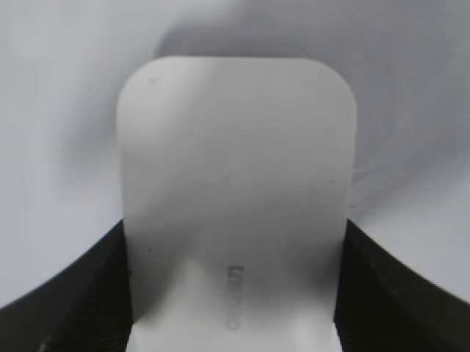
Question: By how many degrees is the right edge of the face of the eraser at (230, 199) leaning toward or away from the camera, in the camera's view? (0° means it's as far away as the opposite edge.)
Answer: toward by 1°

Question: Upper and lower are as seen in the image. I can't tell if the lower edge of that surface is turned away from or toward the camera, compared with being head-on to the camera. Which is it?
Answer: away

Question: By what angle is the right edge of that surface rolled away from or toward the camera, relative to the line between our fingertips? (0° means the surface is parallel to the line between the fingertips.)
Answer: toward by 2°

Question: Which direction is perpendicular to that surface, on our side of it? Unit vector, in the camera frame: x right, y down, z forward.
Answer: [-0.01, 0.27, -0.96]

